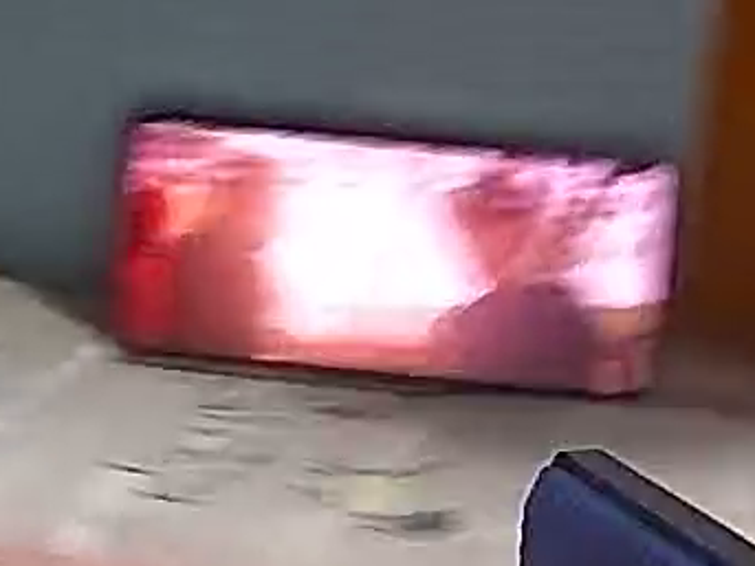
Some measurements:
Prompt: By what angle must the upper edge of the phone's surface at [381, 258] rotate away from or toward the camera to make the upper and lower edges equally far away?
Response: Turn it 1 degree toward the camera.

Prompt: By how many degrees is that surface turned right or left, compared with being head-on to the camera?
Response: 4 degrees right.

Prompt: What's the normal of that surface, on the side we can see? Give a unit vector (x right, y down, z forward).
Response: x=0.07, y=0.00, z=-1.00

